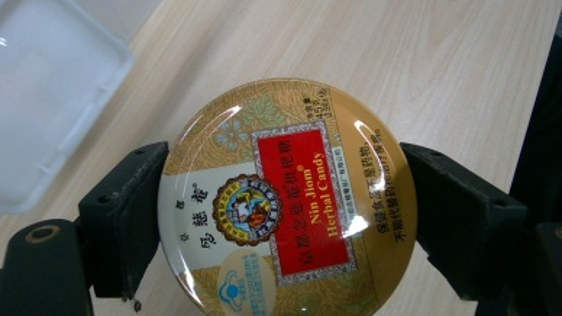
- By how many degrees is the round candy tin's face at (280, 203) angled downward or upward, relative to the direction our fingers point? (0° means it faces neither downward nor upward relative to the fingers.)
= 25 degrees up.
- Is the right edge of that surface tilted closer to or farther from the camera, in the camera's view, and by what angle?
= 6 degrees farther.
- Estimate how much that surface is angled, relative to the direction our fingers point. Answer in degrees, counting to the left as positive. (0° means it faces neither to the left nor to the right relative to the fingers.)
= -2
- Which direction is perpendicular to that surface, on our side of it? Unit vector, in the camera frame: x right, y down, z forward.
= [0.11, -0.06, -0.99]
